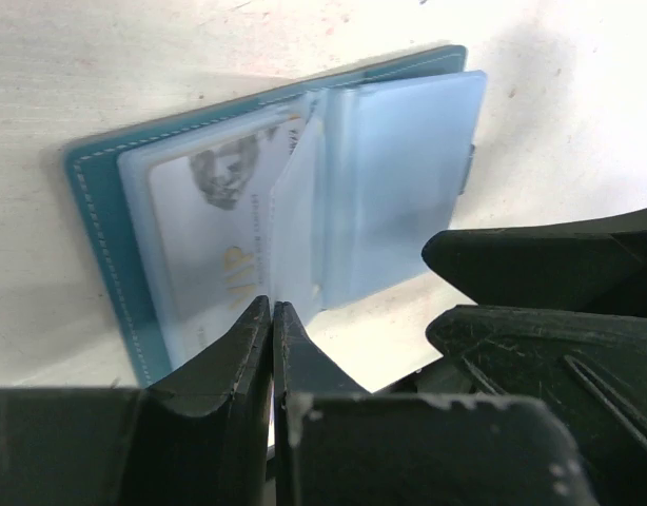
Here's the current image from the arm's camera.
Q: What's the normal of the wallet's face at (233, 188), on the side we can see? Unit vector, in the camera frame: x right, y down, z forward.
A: x=0.58, y=0.46, z=-0.67
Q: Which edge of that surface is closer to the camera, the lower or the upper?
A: Upper
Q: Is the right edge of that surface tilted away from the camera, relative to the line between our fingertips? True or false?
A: True
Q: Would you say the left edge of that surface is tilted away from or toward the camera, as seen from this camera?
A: Toward
